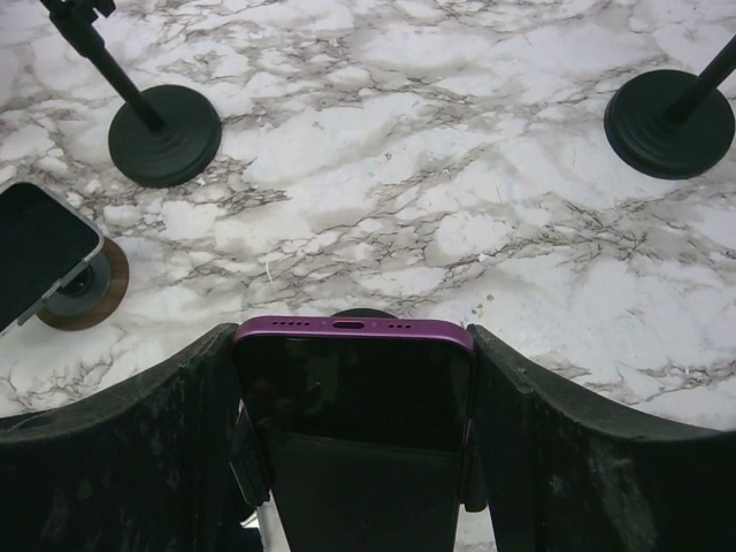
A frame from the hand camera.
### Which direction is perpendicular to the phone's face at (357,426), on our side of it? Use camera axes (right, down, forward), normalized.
x=-0.12, y=0.54, z=-0.83

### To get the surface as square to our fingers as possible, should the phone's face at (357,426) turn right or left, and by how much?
turn it 7 degrees right

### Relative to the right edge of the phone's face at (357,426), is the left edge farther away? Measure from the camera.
yes

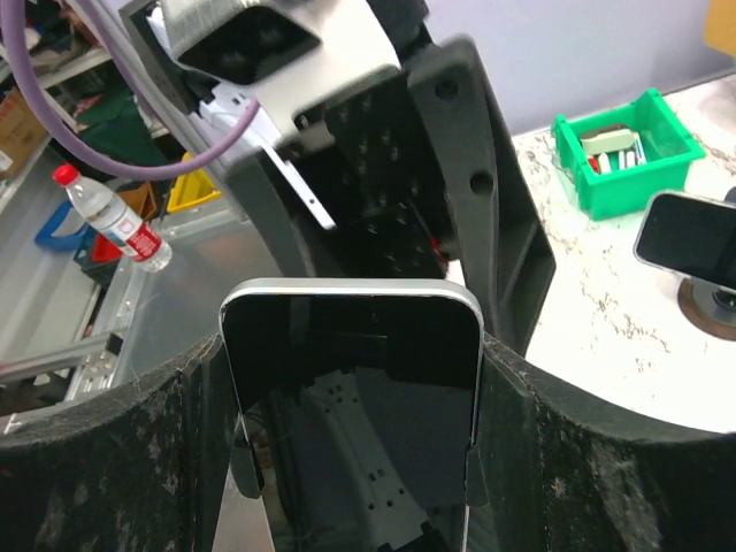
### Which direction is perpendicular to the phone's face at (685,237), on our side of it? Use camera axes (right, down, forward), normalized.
x=-0.73, y=0.23, z=-0.64

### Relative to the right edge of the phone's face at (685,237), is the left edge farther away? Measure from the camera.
yes

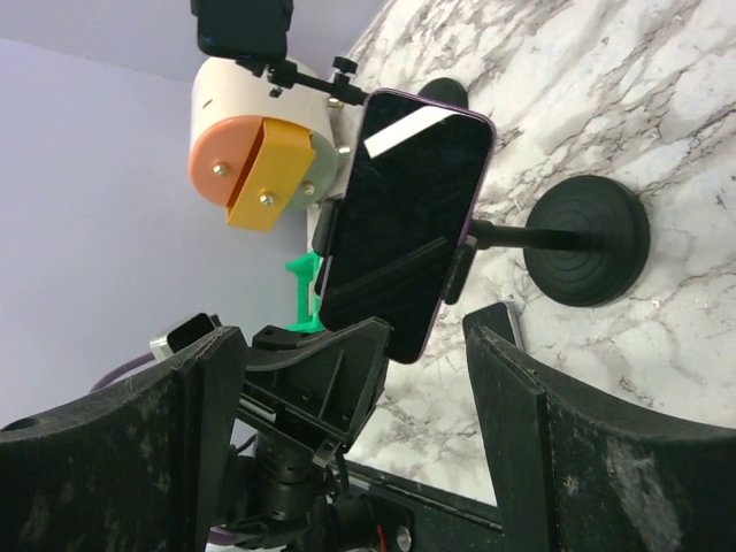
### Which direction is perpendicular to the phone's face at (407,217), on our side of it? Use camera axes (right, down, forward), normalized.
x=-0.36, y=0.32, z=-0.88

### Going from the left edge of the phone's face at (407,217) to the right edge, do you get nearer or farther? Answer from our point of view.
nearer

